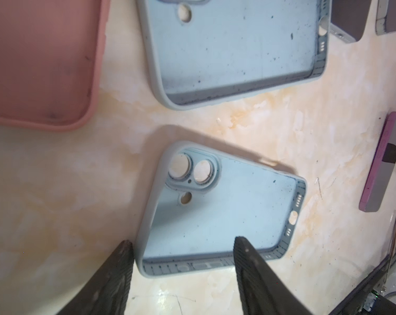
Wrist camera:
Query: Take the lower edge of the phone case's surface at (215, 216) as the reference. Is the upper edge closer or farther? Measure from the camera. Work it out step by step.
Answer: Normal (right, down, forward): [0.54, 0.21, -0.81]
Result: closer
